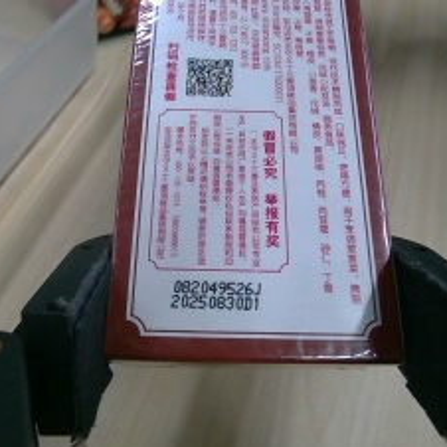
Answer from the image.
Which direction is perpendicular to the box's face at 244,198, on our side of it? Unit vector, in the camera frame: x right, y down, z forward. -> [0.02, -0.37, -0.93]
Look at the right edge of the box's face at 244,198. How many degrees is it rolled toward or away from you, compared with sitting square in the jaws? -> 1 deg toward me
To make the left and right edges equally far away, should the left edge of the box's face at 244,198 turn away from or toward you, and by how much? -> Turn it 4 deg away from me
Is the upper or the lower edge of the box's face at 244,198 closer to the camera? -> The lower edge
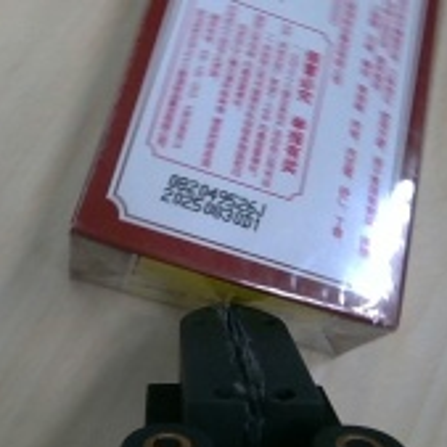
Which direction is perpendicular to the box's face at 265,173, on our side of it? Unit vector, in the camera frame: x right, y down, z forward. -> [0.26, -0.39, -0.88]
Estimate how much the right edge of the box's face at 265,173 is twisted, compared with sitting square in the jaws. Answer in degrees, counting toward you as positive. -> -11
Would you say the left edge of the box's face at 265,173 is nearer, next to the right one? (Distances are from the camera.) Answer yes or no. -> Yes
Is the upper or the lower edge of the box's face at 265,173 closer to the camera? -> The lower edge
